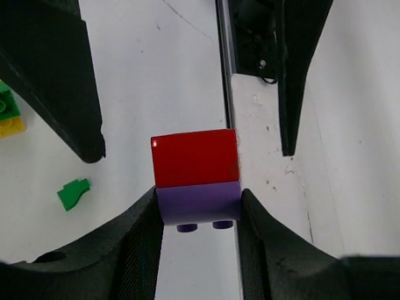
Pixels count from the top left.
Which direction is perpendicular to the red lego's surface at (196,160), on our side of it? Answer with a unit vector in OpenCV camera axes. x=-0.03, y=0.06, z=-1.00
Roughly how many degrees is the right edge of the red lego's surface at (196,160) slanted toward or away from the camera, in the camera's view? Toward the camera by 3 degrees.
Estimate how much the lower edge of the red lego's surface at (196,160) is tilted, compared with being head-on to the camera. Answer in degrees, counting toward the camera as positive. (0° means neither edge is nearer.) -5
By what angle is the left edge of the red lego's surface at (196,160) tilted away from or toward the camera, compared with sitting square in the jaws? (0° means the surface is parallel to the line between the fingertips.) Toward the camera by 1 degree.
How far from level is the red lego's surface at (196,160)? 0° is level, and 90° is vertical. 33 degrees.
